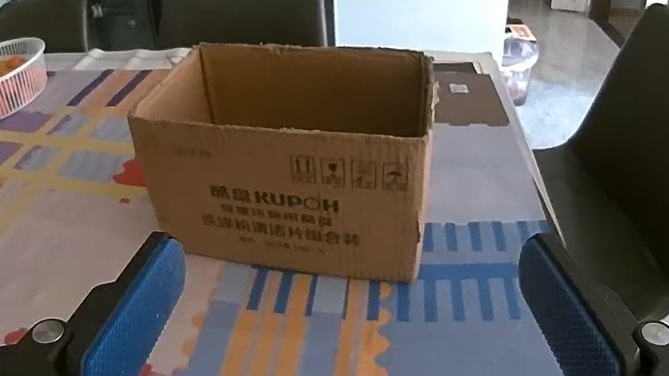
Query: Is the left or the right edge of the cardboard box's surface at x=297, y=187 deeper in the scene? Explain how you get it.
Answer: Normal (right, down, forward): x=-0.19, y=0.65, z=-0.74
Result: The left edge.
